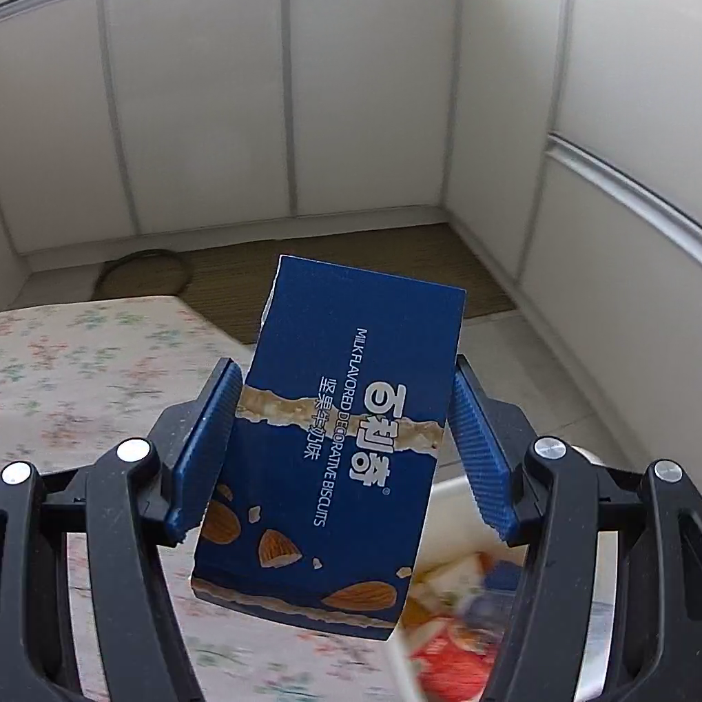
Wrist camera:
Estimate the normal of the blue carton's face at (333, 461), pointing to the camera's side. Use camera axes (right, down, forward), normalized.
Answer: x=0.03, y=-0.35, z=-0.94
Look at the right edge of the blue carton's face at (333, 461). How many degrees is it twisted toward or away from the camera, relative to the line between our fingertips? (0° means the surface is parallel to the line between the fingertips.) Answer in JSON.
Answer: {"direction": "none", "degrees": 0}
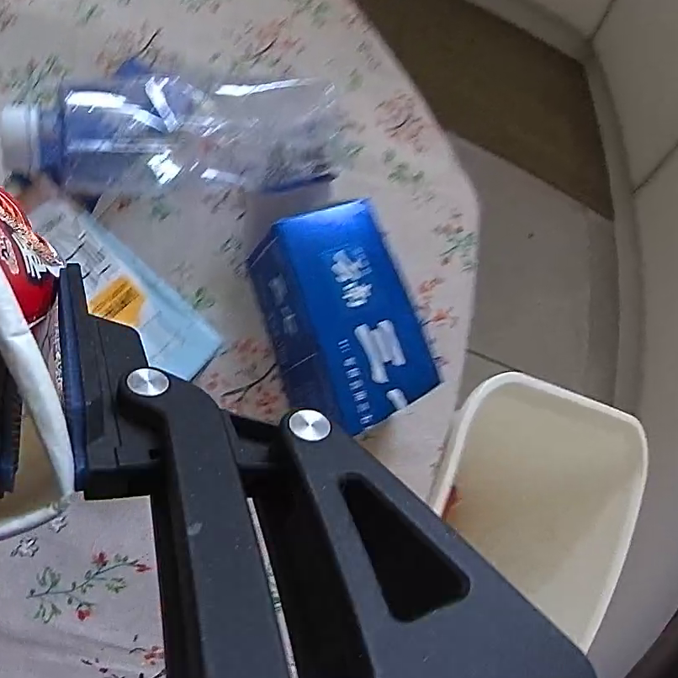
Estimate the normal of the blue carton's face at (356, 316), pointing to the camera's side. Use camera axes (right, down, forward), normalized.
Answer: x=0.37, y=-0.27, z=-0.89
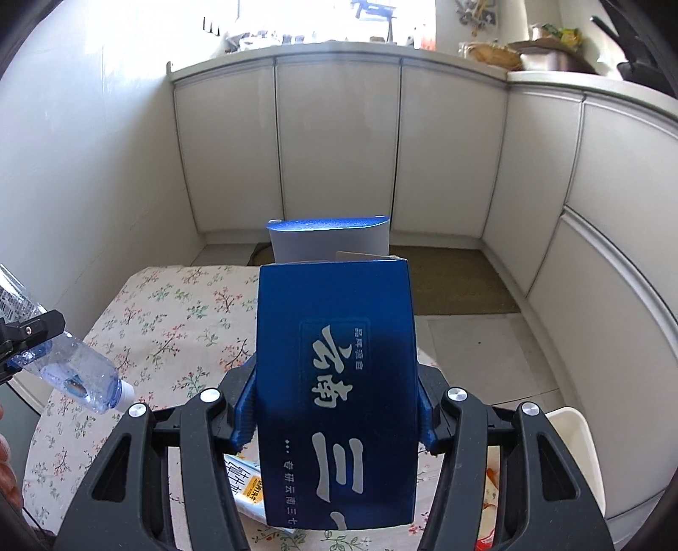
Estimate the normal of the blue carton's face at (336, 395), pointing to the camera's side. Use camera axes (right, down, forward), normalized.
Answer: x=-0.07, y=-0.36, z=-0.93
